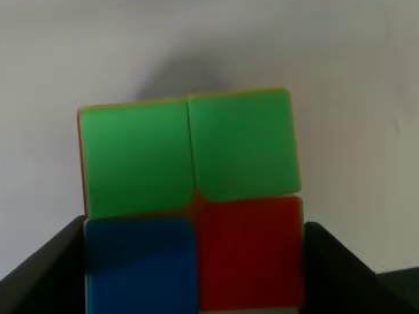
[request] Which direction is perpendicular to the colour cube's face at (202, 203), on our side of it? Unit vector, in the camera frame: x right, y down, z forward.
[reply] [0.06, -0.08, -1.00]
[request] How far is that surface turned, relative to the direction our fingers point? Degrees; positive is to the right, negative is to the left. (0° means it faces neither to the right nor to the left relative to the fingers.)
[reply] 2
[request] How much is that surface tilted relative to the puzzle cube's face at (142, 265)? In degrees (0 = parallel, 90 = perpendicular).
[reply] 5 deg
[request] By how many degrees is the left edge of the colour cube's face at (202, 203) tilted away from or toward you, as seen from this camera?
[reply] toward me by 2 deg
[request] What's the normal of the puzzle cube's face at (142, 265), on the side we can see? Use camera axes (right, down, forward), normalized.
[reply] [0.08, 0.01, -1.00]
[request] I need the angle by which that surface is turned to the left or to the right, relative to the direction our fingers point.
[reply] to the right by 4 deg
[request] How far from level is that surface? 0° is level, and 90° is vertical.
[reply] 8 deg
